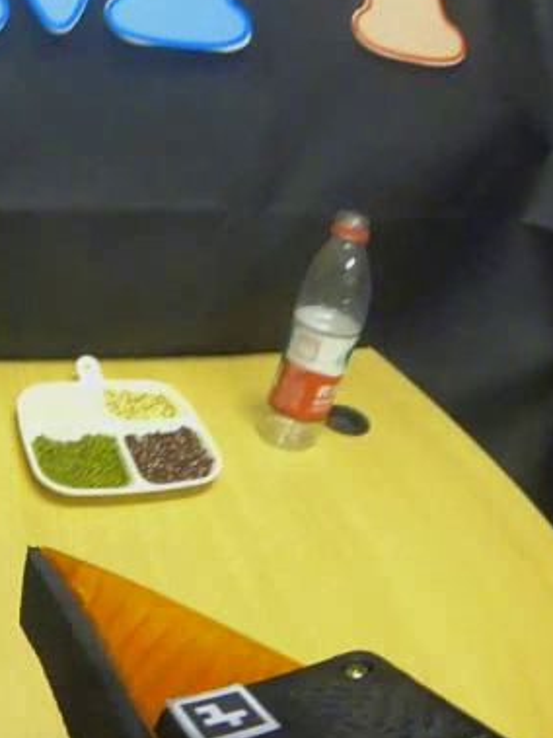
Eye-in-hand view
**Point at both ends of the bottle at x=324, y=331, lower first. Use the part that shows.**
x=281, y=447 and x=354, y=211

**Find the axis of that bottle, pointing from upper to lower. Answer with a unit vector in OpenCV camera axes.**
[-0.29, 0.91, 0.29]

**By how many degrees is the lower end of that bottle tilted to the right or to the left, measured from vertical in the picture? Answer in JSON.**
{"direction": "left", "degrees": 17}

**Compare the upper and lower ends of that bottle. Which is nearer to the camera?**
the upper end

